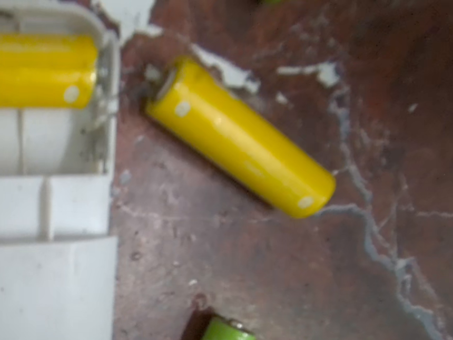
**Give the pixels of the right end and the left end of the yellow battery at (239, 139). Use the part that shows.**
(321, 207) and (163, 77)

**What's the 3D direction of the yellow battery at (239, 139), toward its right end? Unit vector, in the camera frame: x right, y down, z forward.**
(0.65, 0.54, 0.53)

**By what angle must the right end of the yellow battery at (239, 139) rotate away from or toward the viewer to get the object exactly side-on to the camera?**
turn it toward the viewer by 33°

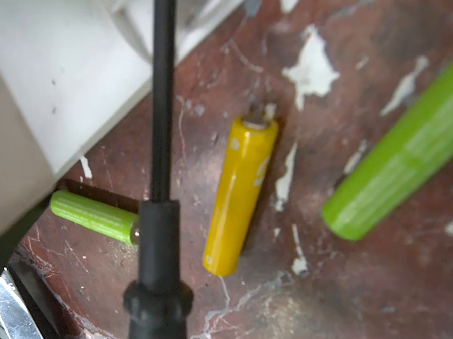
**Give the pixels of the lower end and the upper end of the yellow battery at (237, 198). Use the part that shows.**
(217, 275) and (258, 114)

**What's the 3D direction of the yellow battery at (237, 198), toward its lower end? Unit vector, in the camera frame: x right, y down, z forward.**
(-0.17, 0.83, 0.53)

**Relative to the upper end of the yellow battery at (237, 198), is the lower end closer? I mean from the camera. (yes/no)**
no

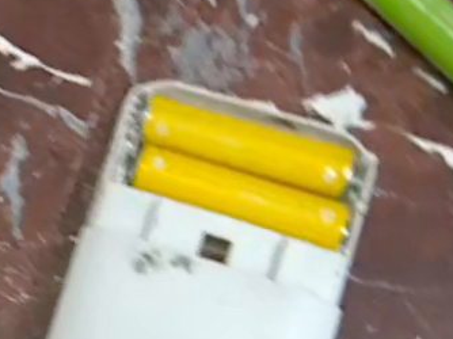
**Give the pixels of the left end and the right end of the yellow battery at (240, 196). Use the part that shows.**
(137, 164) and (348, 229)

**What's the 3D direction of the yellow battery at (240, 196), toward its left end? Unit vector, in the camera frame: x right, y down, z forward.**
(-0.95, -0.30, -0.03)

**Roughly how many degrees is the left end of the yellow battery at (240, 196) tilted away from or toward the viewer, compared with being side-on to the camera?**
toward by 3°

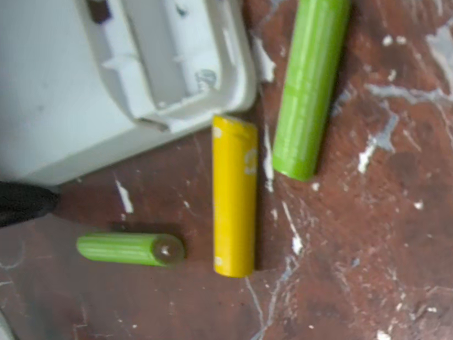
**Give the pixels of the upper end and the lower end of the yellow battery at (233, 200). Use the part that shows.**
(233, 118) and (234, 277)

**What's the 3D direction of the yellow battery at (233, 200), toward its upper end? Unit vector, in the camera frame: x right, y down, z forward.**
(0.09, -0.99, -0.08)

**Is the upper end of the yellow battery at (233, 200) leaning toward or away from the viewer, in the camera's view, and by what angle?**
toward by 8°

